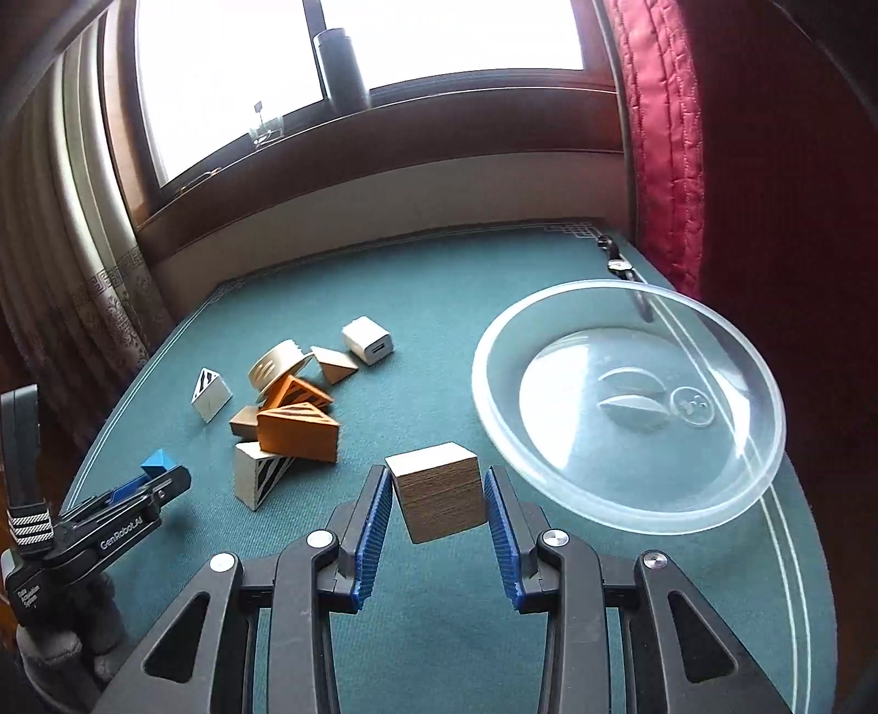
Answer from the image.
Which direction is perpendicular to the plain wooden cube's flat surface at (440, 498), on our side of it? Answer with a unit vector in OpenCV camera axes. (0.24, -0.02, -0.97)
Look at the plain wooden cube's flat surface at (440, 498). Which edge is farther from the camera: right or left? the right edge
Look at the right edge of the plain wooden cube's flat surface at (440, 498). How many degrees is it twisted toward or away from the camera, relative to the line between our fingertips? away from the camera by 14 degrees
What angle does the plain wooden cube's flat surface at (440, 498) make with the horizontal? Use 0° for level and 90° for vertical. 55 degrees
